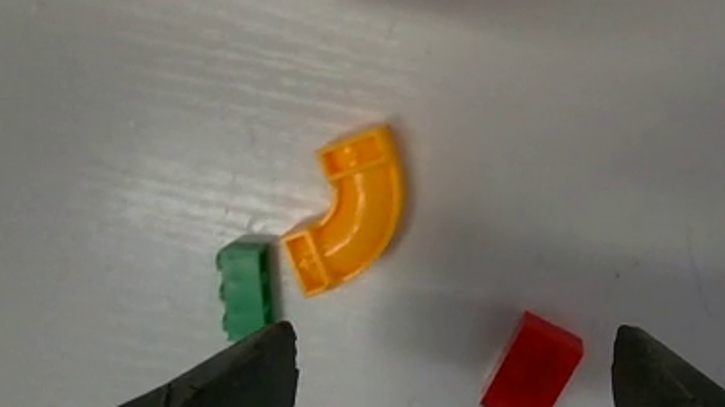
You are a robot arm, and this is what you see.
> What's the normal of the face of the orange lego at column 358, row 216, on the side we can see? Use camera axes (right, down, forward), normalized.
[-0.23, 0.18, -0.96]
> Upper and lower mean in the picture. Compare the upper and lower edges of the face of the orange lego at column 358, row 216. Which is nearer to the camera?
upper
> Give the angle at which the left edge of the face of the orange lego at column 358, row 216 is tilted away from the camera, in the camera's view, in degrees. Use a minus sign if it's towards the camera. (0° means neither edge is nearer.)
14
